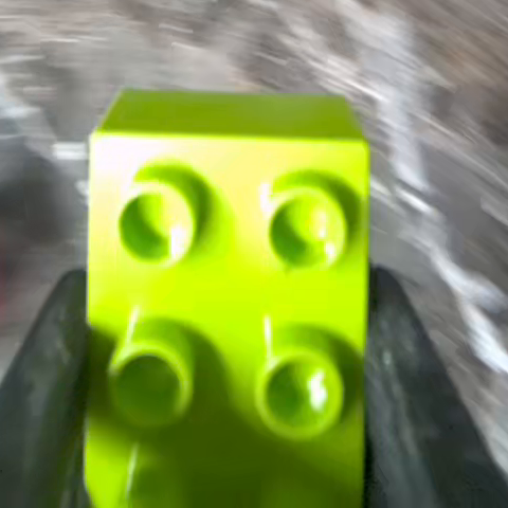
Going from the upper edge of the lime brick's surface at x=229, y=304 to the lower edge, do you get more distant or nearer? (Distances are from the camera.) more distant
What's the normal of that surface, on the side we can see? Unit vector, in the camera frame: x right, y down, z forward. x=0.02, y=0.32, z=-0.95
